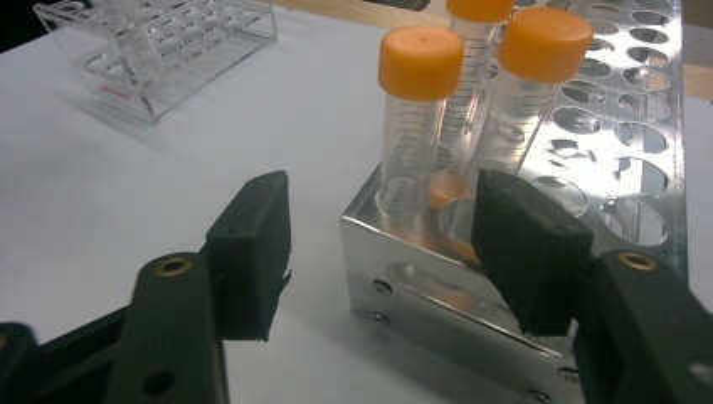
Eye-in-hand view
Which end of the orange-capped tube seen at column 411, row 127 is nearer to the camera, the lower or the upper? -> the upper end
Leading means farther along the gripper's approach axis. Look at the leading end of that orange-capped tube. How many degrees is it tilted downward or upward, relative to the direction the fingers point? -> downward by 59°
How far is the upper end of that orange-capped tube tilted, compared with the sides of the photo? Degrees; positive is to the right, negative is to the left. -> 7
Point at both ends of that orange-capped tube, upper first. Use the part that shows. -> column 424, row 27 and column 399, row 218
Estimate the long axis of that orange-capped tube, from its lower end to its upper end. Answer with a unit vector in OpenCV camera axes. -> x=-0.01, y=-0.66, z=-0.76
